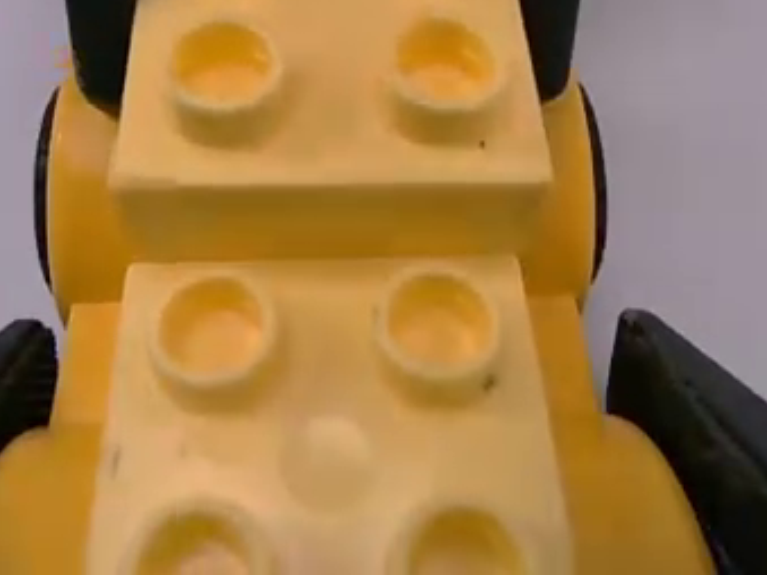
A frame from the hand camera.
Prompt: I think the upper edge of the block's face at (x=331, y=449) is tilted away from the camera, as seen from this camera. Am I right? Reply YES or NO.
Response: YES

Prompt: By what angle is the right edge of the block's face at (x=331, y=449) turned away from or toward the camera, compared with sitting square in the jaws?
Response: 1° toward

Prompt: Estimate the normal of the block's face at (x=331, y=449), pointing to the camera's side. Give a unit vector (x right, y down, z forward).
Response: (0.01, -0.46, -0.89)

